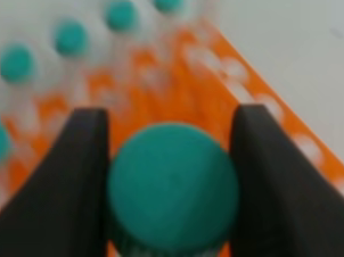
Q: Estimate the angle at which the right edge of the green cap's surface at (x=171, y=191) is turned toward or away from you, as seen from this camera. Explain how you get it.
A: Normal (right, down, forward): (0.13, -0.59, -0.80)
Result: away by 9 deg
